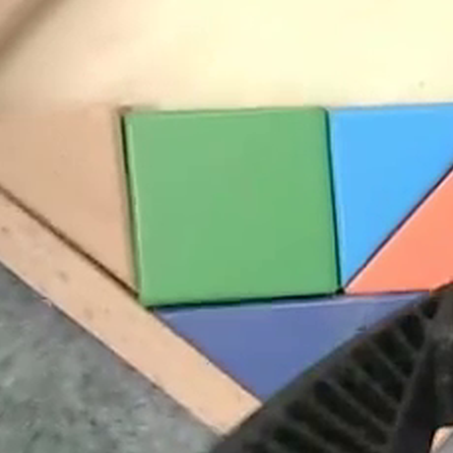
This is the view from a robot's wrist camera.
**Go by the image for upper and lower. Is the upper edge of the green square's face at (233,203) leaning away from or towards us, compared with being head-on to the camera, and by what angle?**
5° towards

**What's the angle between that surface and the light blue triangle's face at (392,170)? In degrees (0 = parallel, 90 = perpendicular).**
1°

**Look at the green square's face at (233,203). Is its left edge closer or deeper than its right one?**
deeper

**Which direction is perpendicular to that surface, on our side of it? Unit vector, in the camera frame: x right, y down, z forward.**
(-0.18, 0.12, -0.98)

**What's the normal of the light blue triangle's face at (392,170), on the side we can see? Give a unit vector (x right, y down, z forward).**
(-0.18, 0.10, -0.98)

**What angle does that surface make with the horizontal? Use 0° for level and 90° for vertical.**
1°

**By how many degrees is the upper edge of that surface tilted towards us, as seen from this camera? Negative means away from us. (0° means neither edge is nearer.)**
2

